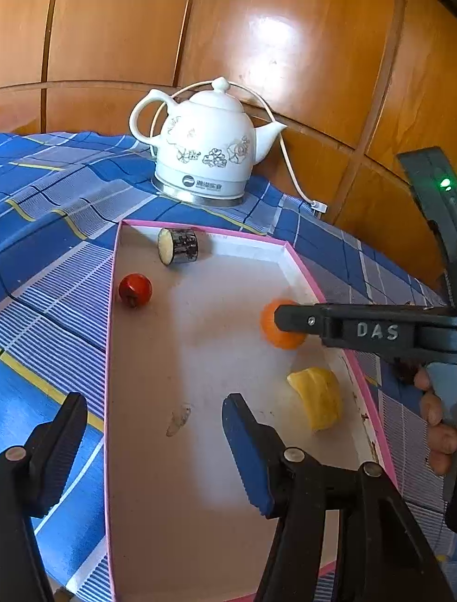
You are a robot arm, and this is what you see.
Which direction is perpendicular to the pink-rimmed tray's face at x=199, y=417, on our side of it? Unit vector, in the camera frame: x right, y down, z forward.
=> [0.32, -0.70, -0.64]
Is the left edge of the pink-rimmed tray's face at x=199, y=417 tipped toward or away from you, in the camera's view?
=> toward
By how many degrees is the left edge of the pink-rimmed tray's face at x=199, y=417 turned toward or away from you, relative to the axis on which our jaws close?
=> 7° toward
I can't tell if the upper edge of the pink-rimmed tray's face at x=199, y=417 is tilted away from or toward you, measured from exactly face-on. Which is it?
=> away
